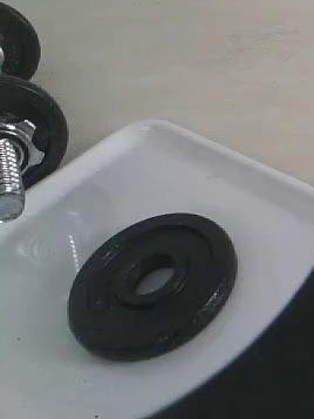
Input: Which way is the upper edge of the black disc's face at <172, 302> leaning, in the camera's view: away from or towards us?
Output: away
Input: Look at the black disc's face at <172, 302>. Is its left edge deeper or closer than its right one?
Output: deeper
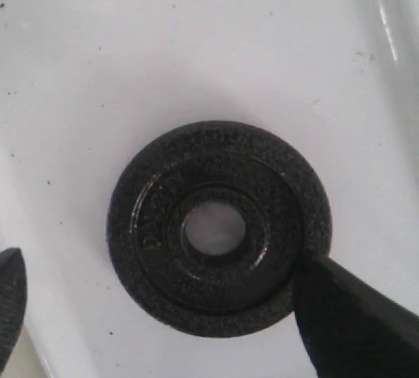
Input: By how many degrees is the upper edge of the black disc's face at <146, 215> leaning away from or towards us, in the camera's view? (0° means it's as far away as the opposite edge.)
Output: towards by 14°
